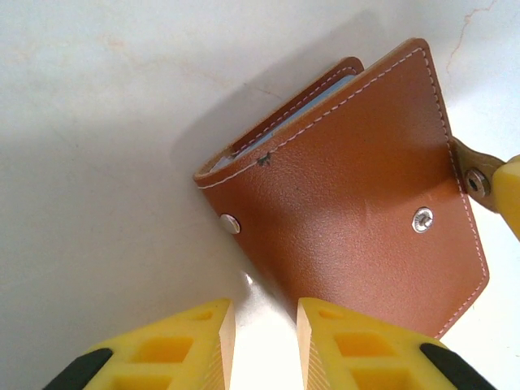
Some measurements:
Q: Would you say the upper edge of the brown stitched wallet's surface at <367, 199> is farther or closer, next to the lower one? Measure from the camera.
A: Closer.
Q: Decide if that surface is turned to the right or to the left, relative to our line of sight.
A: Right.
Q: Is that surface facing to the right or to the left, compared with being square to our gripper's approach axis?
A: Right.
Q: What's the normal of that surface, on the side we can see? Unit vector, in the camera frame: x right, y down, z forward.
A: (0.39, 0.21, -0.90)
